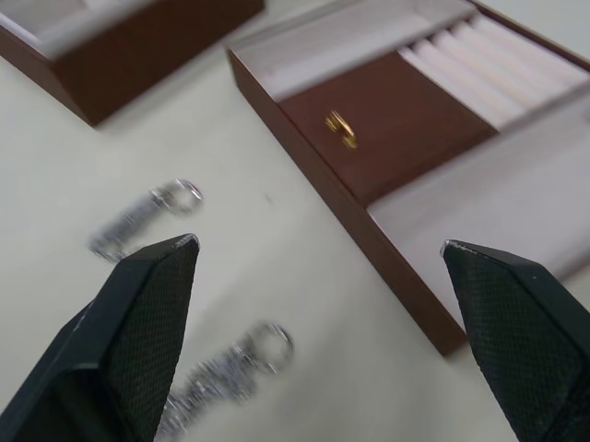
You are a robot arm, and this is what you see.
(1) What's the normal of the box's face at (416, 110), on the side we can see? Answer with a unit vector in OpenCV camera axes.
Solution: (-0.06, -0.53, -0.85)
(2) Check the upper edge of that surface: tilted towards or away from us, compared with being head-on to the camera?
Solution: away
